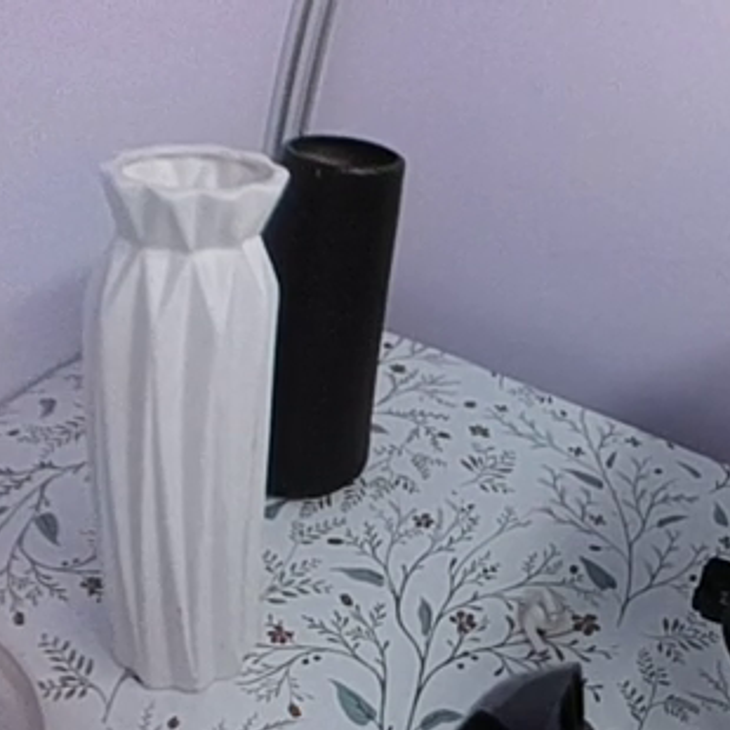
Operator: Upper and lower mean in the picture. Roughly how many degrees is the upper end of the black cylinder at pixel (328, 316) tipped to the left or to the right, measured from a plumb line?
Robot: 5 degrees left
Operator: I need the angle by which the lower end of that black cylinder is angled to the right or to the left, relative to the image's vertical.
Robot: 4 degrees left
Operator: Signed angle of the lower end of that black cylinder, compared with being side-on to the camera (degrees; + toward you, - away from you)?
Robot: -24
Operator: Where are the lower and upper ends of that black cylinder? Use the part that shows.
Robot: (321, 495) and (346, 137)
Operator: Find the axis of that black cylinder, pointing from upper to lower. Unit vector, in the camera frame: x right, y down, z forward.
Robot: x=-0.06, y=0.90, z=0.44
